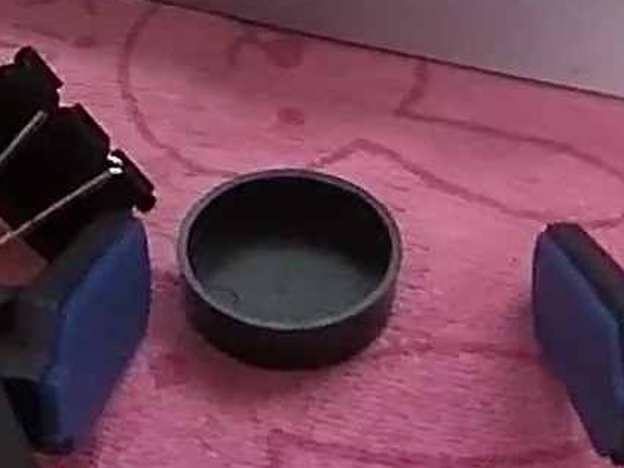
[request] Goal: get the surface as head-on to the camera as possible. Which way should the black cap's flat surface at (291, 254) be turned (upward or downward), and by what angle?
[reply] turn it 3° up
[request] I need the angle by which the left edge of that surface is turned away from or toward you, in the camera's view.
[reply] 2° away
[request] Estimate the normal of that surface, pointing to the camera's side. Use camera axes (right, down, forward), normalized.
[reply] (-0.03, 0.03, -1.00)
